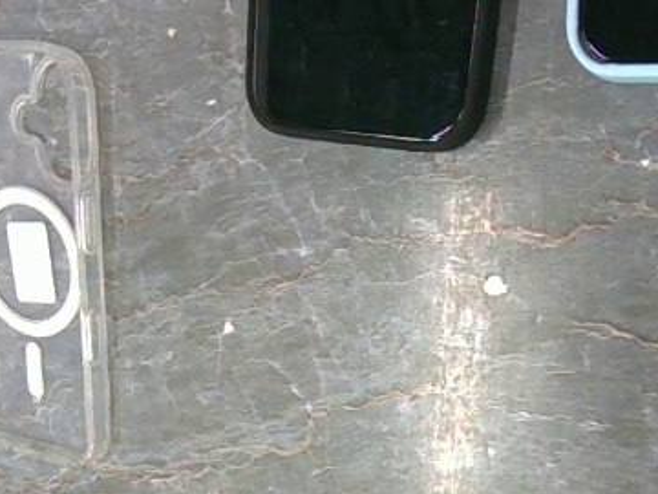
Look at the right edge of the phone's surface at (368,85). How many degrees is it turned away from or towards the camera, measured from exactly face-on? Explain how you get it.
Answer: Normal (right, down, forward): (-0.48, 0.01, -0.88)
Result: 26° towards
